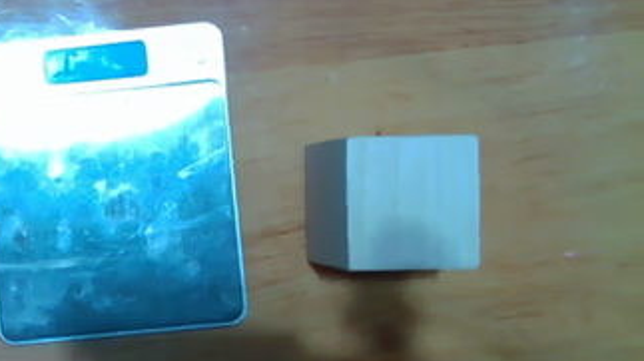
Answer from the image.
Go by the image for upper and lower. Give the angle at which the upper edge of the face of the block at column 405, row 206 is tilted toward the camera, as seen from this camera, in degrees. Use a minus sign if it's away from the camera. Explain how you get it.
Normal (right, down, forward): x=0.32, y=0.05, z=-0.95
Result: 5
